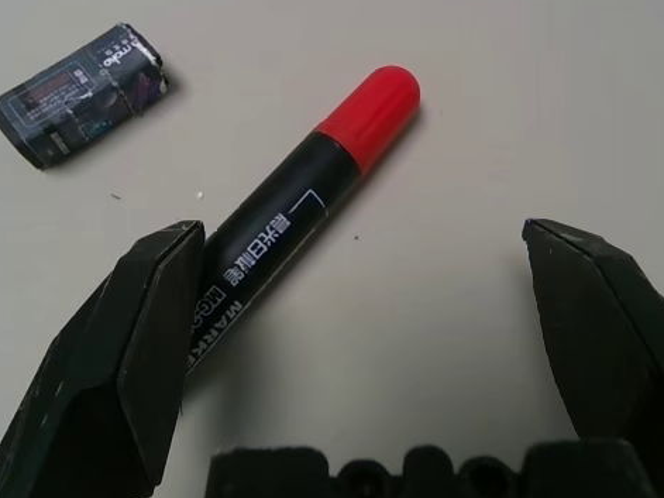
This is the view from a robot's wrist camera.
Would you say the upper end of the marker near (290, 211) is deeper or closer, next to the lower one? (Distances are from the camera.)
Deeper
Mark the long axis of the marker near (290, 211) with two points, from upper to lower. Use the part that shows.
(409, 72) and (169, 353)
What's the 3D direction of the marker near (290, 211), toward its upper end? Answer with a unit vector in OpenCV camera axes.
x=0.60, y=-0.75, z=0.29
